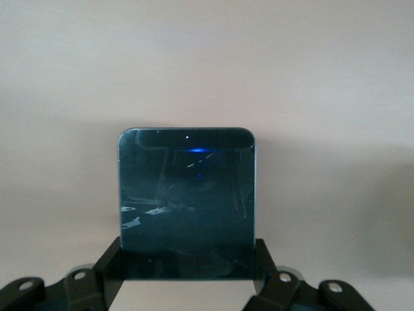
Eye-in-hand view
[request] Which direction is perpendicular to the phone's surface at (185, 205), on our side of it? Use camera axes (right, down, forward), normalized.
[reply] [-0.01, 0.03, -1.00]
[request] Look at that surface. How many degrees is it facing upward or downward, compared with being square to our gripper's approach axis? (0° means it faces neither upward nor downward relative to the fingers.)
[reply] up by 5 degrees
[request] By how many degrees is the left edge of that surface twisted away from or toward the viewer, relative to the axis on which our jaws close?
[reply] away by 1 degree
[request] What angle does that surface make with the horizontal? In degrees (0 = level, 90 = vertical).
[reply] 12 degrees
